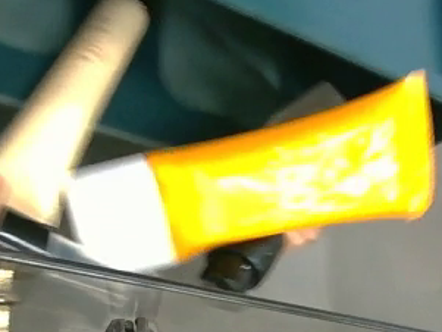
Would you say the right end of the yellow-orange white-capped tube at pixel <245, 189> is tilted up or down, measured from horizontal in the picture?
up

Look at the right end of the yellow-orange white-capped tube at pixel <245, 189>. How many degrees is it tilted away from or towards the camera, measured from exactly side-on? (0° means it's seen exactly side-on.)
away by 11 deg

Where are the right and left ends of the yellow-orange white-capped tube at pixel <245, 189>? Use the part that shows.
<439, 142> and <73, 230>

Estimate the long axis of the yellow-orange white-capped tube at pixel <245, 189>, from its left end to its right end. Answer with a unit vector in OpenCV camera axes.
[0.96, -0.22, 0.14]

